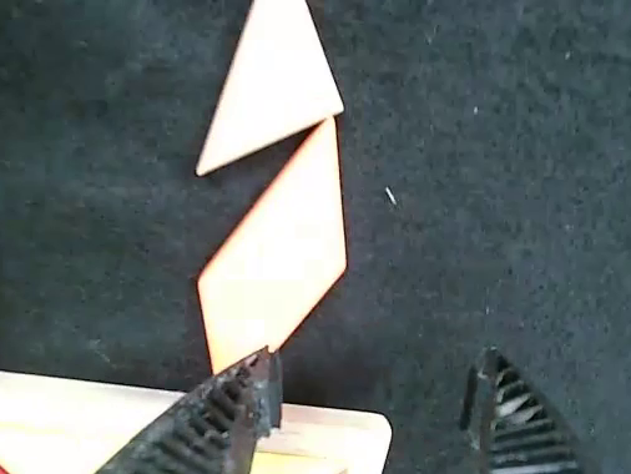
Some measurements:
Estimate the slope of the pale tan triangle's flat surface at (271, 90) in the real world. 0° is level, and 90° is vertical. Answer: 0°
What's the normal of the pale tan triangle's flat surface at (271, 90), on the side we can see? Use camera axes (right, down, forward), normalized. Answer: (0.10, 0.26, -0.96)
